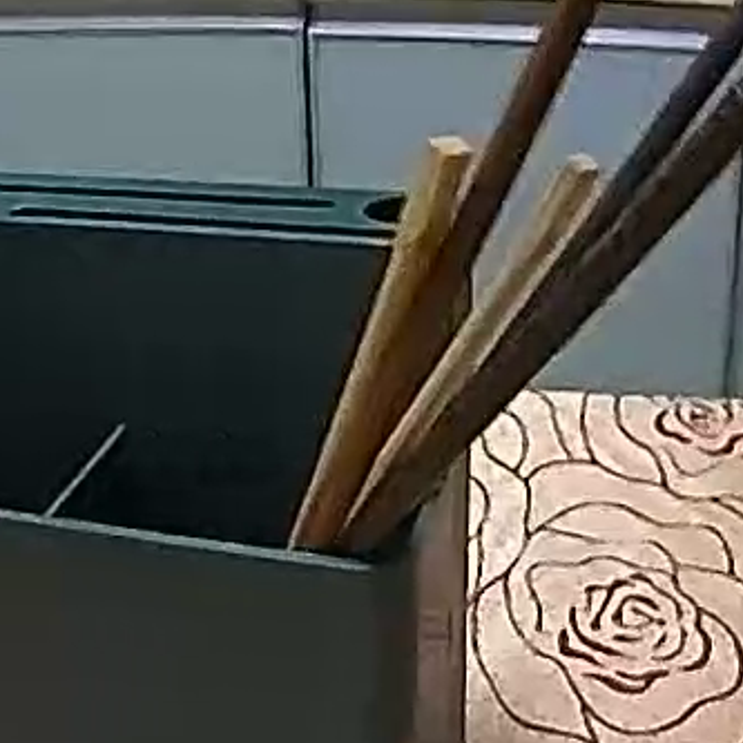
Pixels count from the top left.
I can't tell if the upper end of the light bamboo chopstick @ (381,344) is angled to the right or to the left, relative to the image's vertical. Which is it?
Right.

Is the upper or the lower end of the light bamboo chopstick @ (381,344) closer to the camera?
Upper.

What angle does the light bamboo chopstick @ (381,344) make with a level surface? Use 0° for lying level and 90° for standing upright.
70°.

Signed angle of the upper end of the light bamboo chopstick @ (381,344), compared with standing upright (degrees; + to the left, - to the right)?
-17

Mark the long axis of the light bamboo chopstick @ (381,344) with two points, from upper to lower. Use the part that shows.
(450,135) and (311,553)

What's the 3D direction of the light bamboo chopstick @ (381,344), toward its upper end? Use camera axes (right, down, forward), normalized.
(0.26, -0.78, -0.57)

